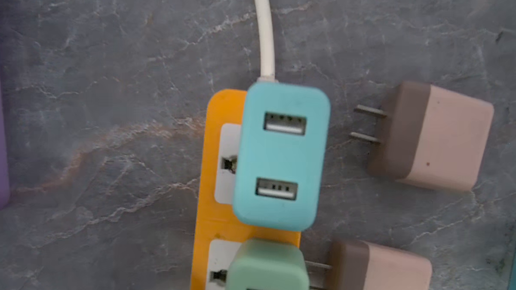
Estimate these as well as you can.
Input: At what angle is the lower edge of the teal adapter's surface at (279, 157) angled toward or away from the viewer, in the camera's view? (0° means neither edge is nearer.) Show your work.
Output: Normal (right, down, forward): [-0.07, -0.16, -0.98]
Result: toward the viewer by 7°
